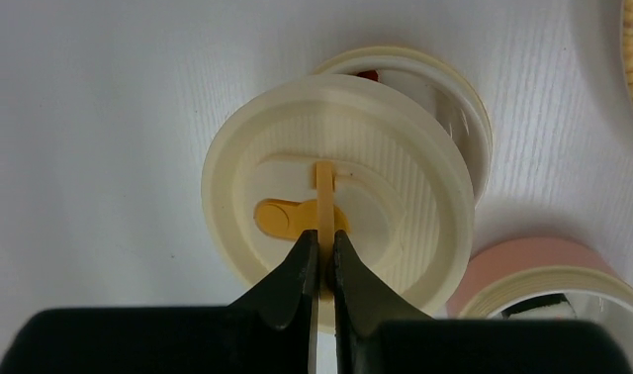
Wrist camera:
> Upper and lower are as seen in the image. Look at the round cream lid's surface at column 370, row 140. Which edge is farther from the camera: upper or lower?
lower
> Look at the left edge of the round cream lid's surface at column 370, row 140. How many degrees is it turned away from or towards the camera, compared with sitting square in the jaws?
12 degrees away
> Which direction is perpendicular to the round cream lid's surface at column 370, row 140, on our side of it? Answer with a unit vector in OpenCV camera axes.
[-0.24, 0.45, -0.86]
